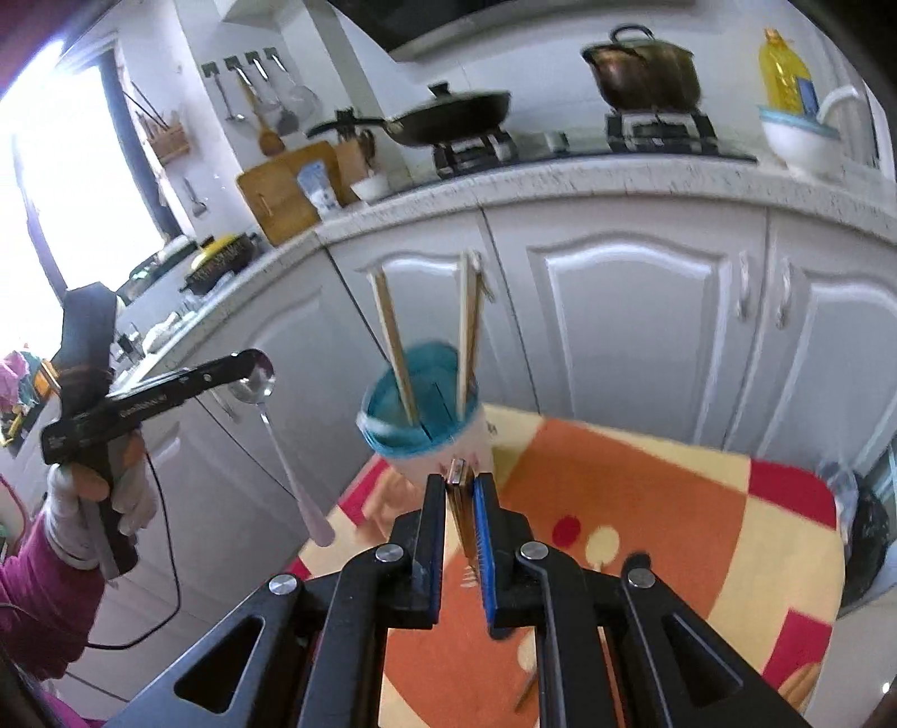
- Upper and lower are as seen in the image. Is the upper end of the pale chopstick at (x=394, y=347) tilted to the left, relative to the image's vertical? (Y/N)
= Y
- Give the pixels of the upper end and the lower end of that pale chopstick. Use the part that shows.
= (x=376, y=269) and (x=414, y=426)
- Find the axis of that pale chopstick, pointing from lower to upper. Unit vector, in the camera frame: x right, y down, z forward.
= [-0.21, -0.96, -0.19]
